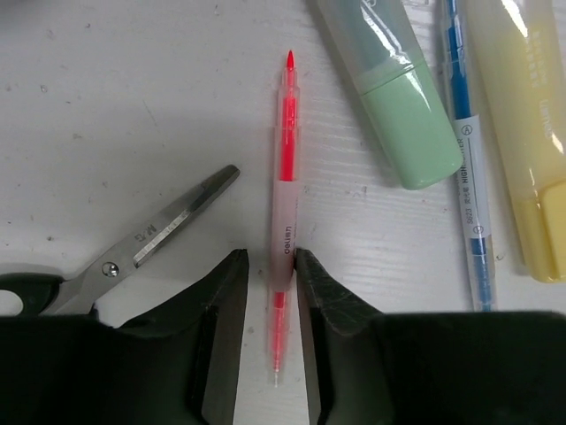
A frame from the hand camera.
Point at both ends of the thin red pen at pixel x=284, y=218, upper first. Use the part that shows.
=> x=291, y=51 and x=276, y=384
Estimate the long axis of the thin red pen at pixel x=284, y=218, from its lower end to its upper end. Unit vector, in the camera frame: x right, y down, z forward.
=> [0.04, -0.94, -0.35]
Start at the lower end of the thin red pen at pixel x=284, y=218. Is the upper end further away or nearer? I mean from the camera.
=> Nearer
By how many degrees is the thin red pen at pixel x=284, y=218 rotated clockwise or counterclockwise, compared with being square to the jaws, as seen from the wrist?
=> 4 degrees clockwise
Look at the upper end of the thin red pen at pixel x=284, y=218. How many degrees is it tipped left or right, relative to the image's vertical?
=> 3 degrees right
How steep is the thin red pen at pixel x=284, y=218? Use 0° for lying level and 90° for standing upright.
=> 2 degrees
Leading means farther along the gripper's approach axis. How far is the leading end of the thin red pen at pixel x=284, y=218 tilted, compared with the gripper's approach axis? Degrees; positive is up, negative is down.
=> 60
